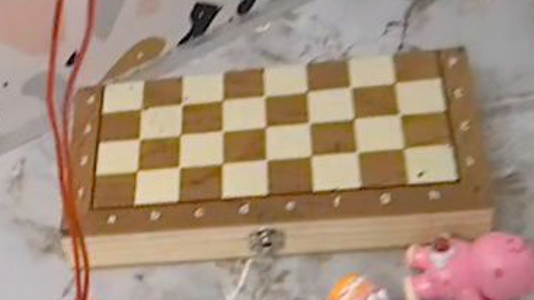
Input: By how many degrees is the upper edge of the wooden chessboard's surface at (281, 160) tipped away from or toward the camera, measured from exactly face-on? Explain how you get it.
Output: Normal (right, down, forward): x=-0.06, y=-0.70, z=-0.71
Result: 44 degrees away.
